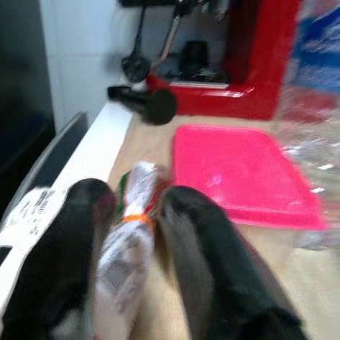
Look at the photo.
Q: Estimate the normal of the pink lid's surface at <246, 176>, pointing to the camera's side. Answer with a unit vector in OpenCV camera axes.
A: (0.02, -0.80, -0.60)
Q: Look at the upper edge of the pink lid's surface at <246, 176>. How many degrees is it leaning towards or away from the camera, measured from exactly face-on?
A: away by 53 degrees
